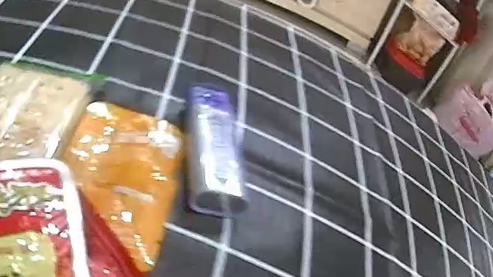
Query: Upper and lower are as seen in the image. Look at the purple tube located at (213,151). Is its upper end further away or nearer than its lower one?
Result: Further away.
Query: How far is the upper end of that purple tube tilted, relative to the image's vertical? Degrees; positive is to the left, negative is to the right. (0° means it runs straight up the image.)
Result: 6
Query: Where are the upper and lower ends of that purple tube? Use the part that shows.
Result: (204,85) and (217,218)
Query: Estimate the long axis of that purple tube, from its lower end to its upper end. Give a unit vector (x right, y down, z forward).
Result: [-0.11, -0.76, 0.64]
